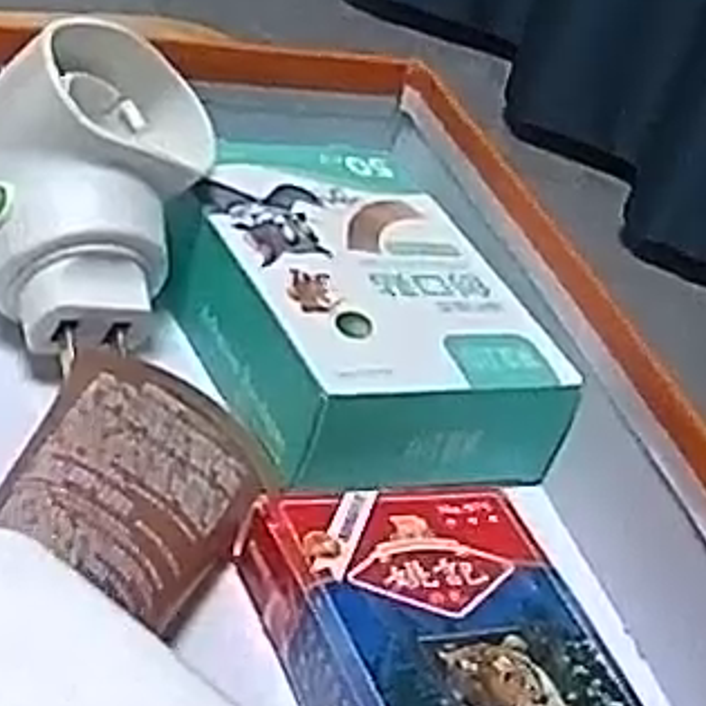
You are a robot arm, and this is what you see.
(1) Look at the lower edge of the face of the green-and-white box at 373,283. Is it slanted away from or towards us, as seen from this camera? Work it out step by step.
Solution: Normal (right, down, forward): (0.31, -0.78, -0.54)
Result: Towards
